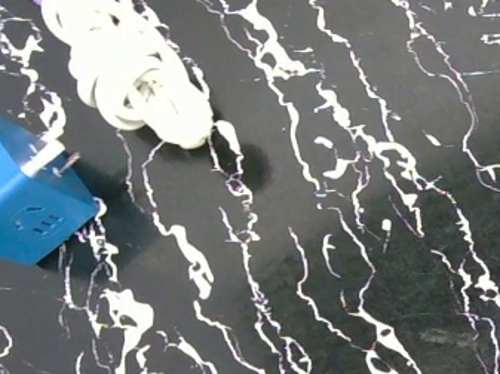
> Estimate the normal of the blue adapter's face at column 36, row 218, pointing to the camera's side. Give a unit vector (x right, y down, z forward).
x=0.52, y=0.65, z=-0.55
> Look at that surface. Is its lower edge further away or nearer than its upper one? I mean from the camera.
further away
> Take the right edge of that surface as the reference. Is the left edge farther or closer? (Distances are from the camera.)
closer
